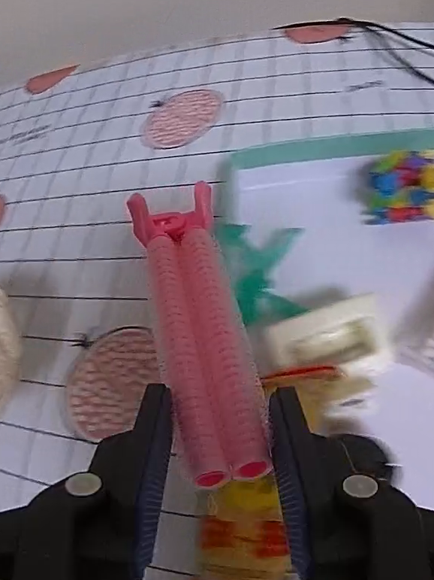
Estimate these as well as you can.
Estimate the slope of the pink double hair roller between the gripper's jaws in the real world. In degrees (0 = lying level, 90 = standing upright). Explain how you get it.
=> Ends: upper x=165, y=187; lower x=237, y=482
Axis, lower to upper (right, down, forward): [-0.21, -0.69, 0.70]
Up: [-0.25, -0.47, -0.85]
Result: 12°
